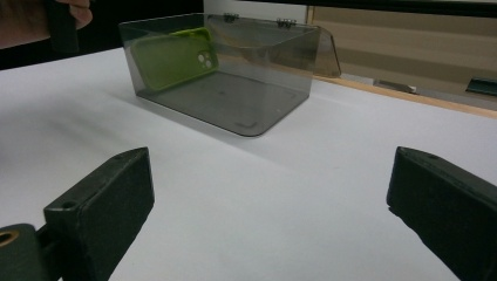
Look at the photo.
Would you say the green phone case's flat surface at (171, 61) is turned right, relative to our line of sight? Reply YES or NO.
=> NO
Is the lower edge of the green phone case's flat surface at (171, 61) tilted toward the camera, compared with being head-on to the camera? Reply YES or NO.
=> NO
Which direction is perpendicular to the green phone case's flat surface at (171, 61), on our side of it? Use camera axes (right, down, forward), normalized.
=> x=-0.58, y=0.44, z=-0.69
